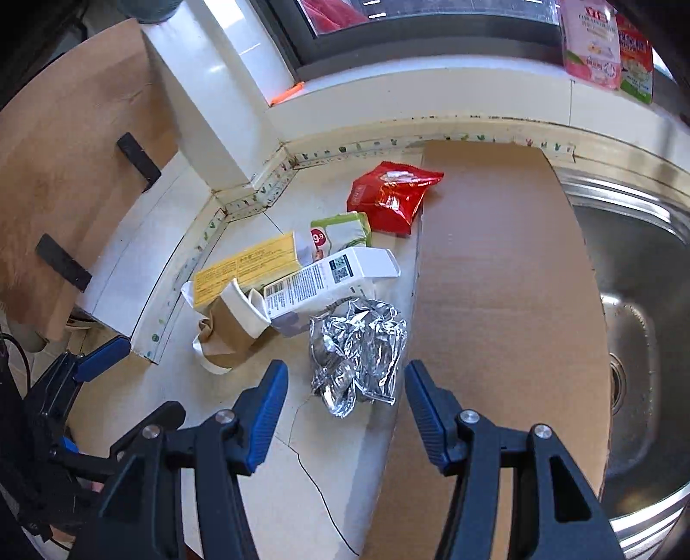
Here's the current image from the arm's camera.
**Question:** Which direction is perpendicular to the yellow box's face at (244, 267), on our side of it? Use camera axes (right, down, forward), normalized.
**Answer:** (-0.24, -0.49, -0.84)

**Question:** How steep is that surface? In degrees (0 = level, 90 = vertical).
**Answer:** 6°.

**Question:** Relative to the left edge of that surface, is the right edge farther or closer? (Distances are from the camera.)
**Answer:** Closer.

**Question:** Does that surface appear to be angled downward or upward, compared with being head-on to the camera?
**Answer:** Up.

